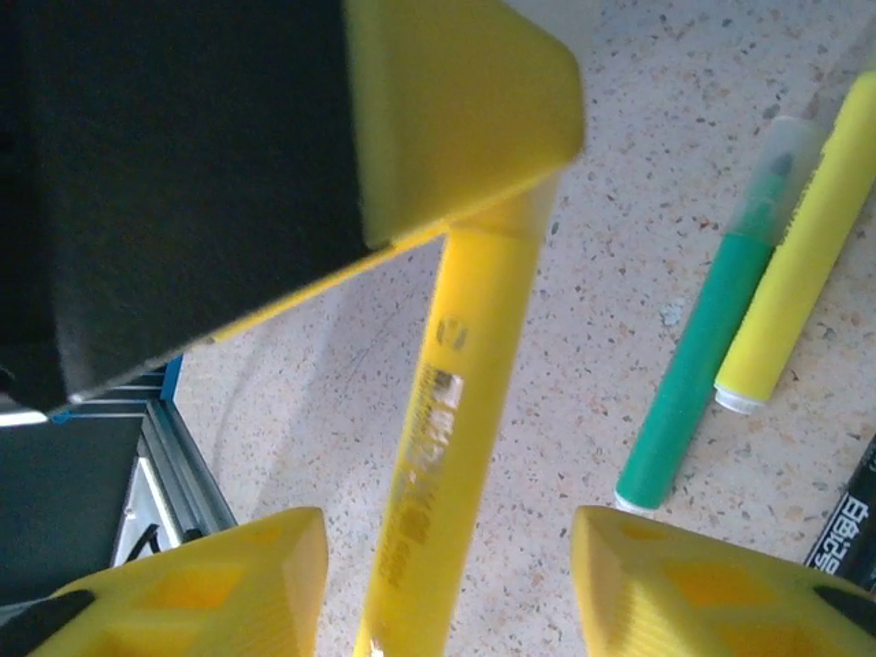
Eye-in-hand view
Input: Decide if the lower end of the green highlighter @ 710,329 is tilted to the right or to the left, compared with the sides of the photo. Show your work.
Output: Ends: lower 630,513; upper 799,119
Result: Left
